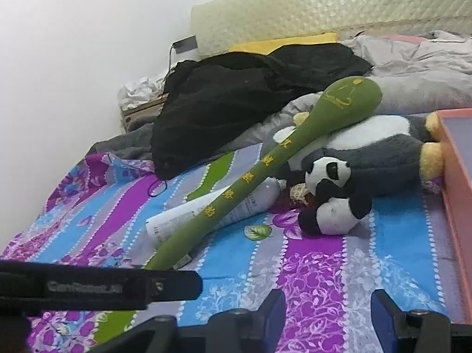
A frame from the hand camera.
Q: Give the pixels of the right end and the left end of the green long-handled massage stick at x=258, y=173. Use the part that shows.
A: x=372, y=79 and x=151, y=274
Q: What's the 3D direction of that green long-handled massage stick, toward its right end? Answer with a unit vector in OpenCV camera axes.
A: x=0.75, y=-0.66, z=0.05
